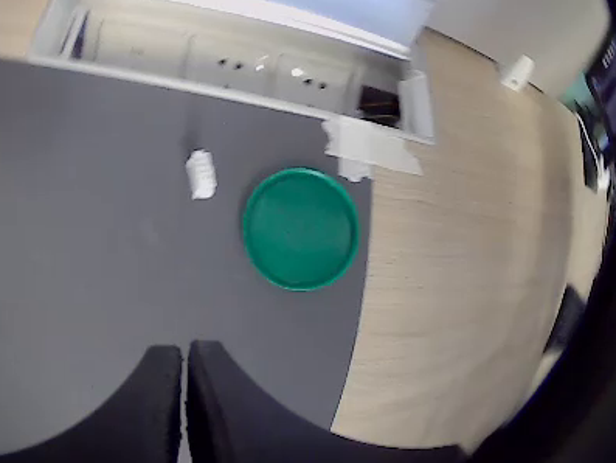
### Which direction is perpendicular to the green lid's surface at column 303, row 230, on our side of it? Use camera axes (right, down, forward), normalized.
[0.35, -0.18, -0.92]

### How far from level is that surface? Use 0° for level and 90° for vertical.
1°

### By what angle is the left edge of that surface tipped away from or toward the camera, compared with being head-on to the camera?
21° toward

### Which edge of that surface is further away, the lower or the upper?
Upper

